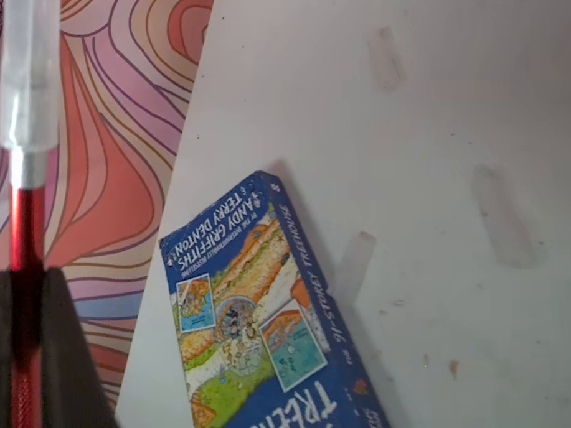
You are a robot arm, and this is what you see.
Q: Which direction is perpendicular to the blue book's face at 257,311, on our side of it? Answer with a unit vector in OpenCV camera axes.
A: x=-0.63, y=-0.25, z=-0.73
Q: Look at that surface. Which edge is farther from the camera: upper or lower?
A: the upper edge
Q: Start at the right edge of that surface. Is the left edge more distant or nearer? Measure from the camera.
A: more distant
